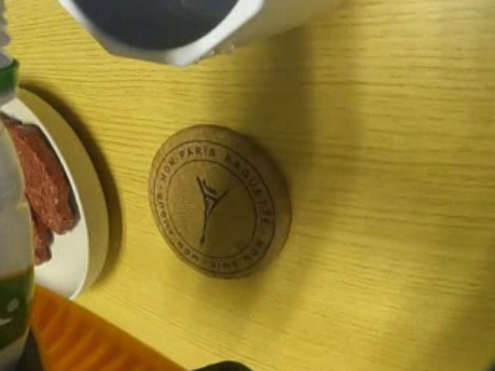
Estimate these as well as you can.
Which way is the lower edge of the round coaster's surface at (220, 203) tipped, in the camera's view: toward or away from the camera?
Away.
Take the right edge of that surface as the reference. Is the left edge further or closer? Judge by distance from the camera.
Further.
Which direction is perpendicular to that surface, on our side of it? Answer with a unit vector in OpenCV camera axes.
x=-0.53, y=0.41, z=-0.74
